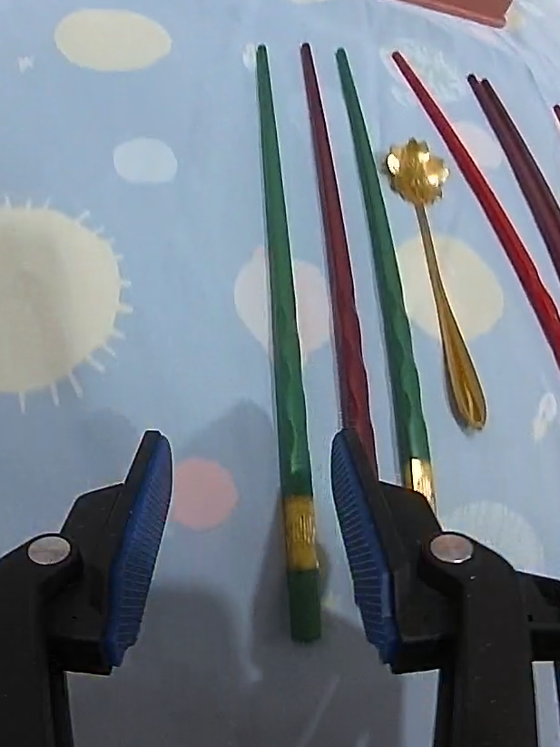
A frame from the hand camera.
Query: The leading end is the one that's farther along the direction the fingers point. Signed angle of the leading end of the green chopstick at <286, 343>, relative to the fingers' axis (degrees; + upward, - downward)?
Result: 43
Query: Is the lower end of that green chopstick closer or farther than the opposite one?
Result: Closer
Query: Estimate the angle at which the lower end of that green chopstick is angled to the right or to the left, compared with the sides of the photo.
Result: To the right by 4 degrees
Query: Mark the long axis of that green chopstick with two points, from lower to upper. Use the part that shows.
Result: <305, 641> and <260, 44>
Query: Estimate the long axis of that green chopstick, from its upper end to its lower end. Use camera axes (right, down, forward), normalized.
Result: (0.06, 0.92, -0.39)
